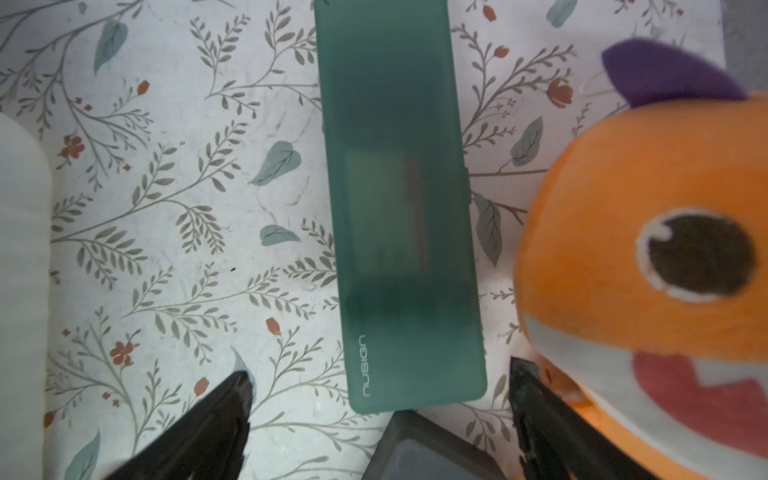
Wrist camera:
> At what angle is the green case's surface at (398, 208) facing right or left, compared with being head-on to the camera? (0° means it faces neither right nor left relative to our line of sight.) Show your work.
Normal (right, down, forward): [0.00, -0.03, -1.00]
Result: right by 3°
